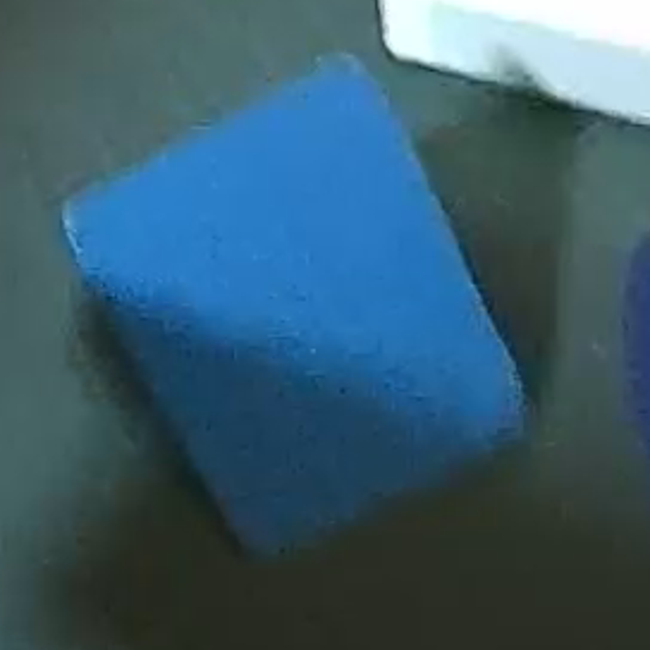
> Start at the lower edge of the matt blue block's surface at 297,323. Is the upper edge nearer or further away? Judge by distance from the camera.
Nearer.
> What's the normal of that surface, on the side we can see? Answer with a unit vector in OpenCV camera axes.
x=0.23, y=0.29, z=-0.93
